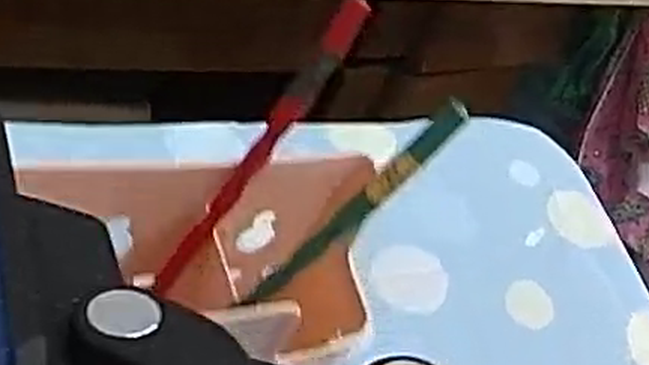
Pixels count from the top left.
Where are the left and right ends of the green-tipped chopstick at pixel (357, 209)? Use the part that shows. (244, 307) and (463, 105)
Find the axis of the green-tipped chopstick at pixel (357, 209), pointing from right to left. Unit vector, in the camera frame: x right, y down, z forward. [-0.67, 0.63, 0.40]
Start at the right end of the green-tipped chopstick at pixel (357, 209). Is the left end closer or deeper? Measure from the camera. Deeper
